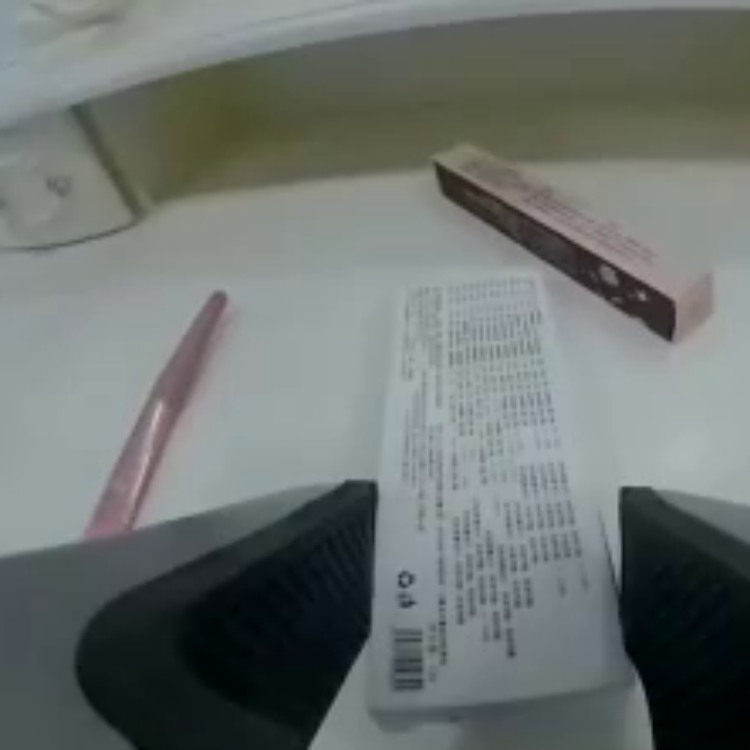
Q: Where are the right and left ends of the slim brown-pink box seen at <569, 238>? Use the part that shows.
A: <703, 322> and <436, 156>
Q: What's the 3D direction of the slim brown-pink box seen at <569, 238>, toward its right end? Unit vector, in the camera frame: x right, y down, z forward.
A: [0.46, 0.61, -0.65]
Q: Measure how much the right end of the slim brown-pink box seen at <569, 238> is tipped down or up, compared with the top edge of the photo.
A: Down by 32 deg
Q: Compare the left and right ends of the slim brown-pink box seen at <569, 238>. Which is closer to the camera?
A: Right
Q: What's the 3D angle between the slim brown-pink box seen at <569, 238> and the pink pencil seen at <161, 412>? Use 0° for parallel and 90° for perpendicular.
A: 45 deg
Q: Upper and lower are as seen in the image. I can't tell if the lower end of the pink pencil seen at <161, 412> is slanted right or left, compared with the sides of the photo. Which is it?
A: Left
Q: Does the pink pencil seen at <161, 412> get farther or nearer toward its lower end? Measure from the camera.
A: Nearer
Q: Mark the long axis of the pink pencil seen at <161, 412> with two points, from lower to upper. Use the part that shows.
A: <103, 544> and <224, 292>
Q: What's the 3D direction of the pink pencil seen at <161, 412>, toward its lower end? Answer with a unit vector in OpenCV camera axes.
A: [-0.24, 0.85, -0.46]
